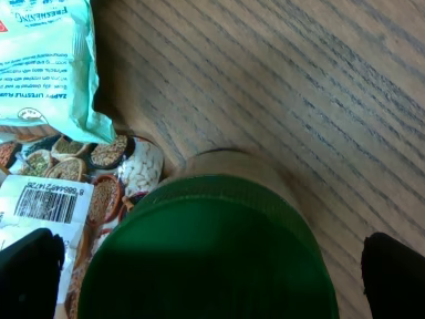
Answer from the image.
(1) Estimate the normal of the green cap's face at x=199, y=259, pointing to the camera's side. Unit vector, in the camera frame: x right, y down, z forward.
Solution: x=-0.06, y=0.18, z=-0.98
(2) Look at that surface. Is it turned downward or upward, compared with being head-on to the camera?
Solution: Downward.
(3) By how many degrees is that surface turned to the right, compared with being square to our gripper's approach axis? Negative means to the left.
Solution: -2
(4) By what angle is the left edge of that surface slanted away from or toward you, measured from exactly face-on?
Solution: 6° away from me.
